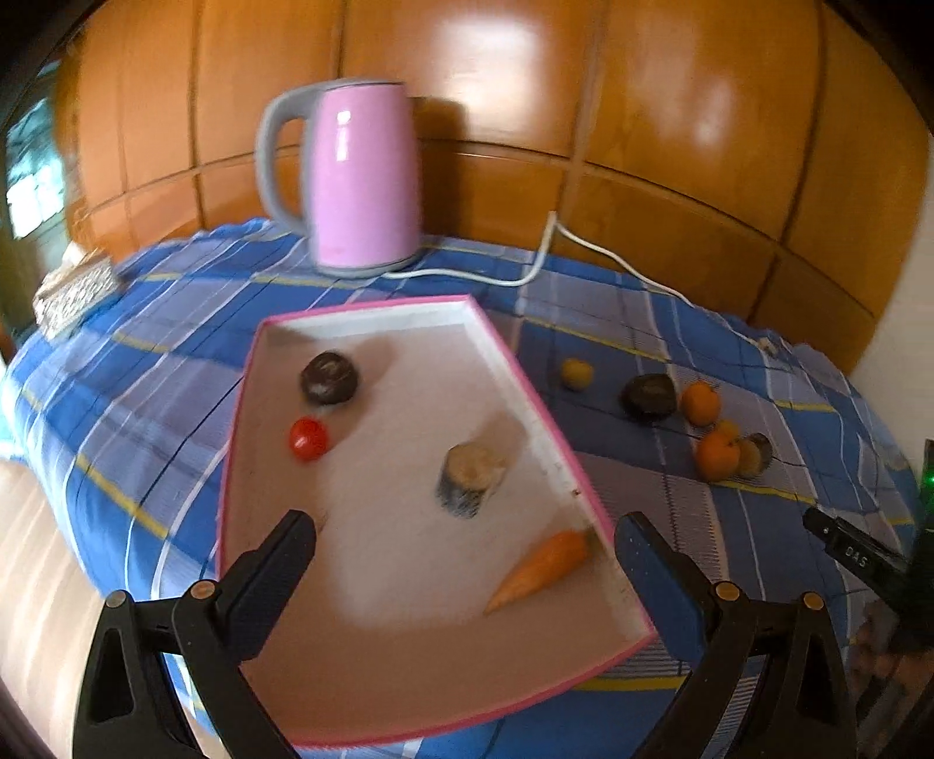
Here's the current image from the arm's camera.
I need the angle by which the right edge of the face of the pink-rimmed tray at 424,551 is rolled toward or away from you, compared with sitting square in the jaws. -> 4 deg away.
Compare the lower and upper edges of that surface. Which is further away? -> Upper.
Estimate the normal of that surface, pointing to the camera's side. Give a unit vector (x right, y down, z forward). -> [0.09, -0.76, -0.65]
